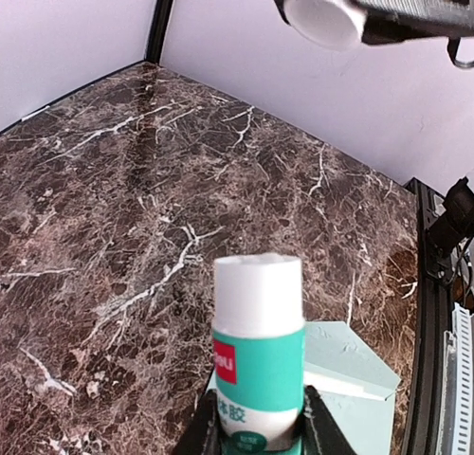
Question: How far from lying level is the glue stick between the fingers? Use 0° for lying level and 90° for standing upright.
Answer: 40°.

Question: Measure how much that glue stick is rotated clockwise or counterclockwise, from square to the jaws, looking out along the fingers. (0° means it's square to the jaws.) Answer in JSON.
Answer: {"direction": "none", "degrees": 0}

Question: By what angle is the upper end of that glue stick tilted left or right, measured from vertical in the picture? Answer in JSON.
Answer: {"direction": "left", "degrees": 1}

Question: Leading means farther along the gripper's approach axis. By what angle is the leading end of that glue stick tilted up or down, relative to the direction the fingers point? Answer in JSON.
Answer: {"direction": "up", "degrees": 67}

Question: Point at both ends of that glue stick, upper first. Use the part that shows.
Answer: (x=258, y=253) and (x=260, y=453)

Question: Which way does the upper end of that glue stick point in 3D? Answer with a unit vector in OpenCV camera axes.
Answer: [-0.02, -1.00, -0.01]

